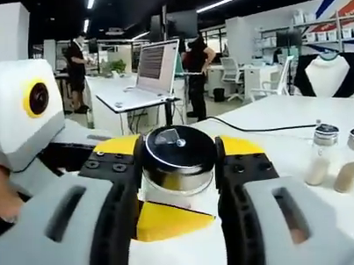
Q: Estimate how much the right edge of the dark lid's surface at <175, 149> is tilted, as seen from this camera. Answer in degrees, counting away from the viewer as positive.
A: 4
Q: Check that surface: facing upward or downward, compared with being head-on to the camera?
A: Up.
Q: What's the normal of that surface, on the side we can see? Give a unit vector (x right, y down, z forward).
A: [0.05, -0.77, -0.63]
